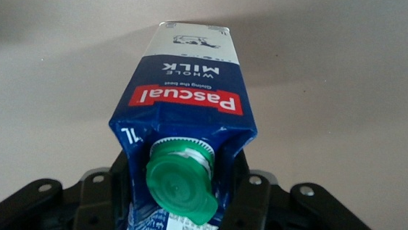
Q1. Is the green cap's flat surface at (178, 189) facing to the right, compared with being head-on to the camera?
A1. no

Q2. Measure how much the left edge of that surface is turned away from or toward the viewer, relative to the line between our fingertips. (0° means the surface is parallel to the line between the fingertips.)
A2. 14° away from the viewer

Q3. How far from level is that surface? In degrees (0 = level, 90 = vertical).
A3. 16°

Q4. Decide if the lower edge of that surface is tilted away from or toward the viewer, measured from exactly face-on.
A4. away from the viewer

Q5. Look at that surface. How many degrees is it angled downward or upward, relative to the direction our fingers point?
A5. 7° downward

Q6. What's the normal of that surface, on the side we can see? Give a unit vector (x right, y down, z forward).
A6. (-0.23, 0.39, -0.89)

